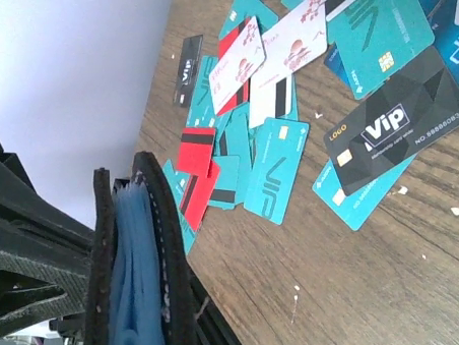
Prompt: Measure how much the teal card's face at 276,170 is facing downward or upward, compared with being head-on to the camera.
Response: up by 9°

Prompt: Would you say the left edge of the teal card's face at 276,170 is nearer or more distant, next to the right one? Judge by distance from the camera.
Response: more distant

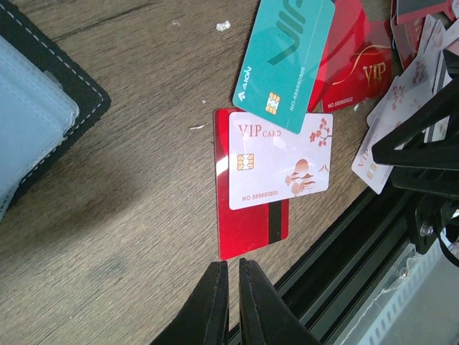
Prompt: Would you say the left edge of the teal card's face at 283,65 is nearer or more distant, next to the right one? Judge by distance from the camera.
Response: nearer

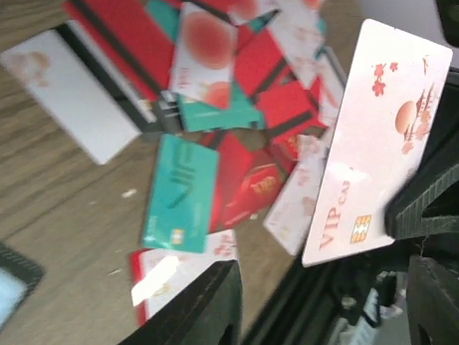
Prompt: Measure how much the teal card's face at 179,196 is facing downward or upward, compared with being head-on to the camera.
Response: up by 5°

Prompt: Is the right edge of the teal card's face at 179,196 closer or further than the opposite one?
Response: further

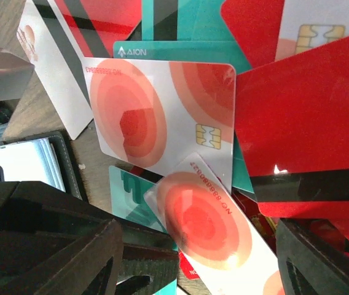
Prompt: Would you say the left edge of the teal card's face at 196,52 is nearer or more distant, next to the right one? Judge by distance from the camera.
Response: more distant

